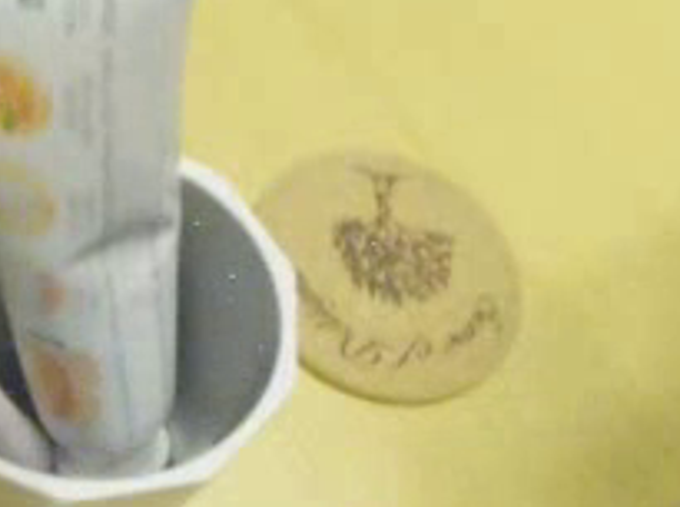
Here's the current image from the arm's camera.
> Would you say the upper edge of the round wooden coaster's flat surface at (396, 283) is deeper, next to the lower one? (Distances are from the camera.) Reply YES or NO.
YES
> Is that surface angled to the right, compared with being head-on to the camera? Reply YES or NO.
YES
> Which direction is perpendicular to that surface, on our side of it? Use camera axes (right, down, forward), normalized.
(0.37, -0.48, -0.79)
